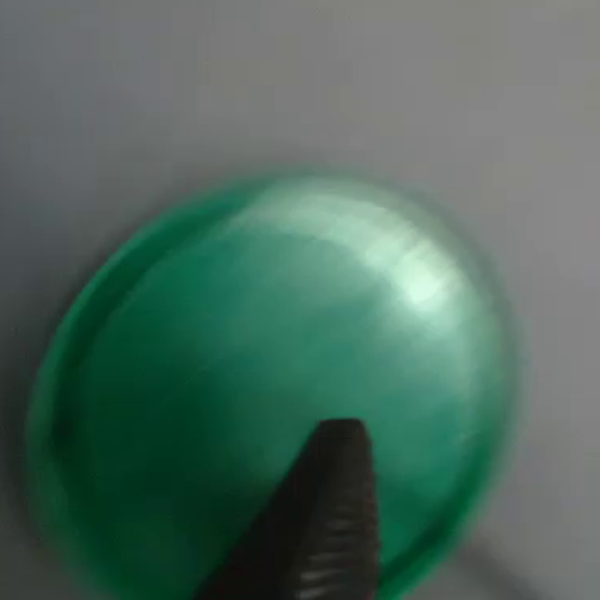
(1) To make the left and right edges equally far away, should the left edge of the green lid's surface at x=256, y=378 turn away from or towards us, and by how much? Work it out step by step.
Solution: Normal (right, down, forward): x=0.17, y=0.18, z=-0.97
Result: Turn it away from us by 8°.
